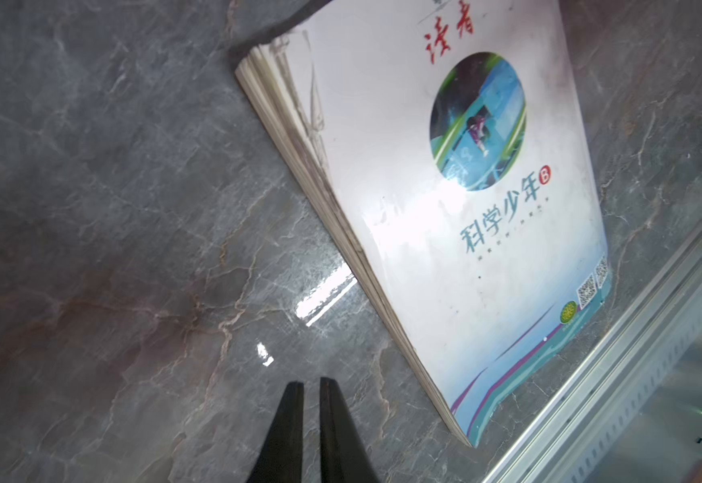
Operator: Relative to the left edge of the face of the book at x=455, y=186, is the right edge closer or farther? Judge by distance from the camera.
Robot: farther
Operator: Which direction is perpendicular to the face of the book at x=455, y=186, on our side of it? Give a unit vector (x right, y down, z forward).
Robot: (0.45, 0.20, -0.87)
